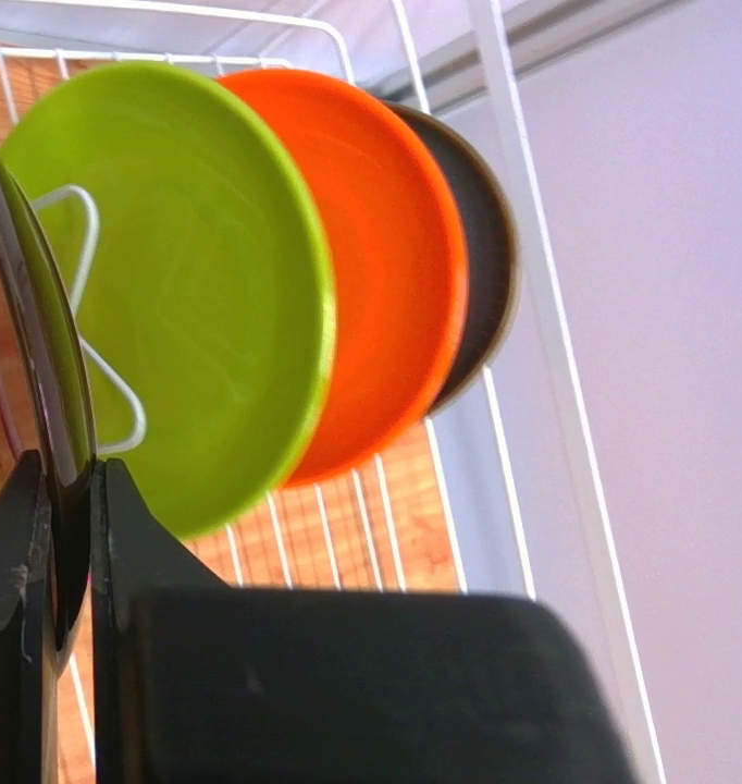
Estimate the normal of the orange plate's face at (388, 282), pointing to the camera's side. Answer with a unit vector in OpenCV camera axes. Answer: [-0.29, 0.14, -0.95]
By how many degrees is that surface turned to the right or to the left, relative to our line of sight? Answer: left by 15 deg
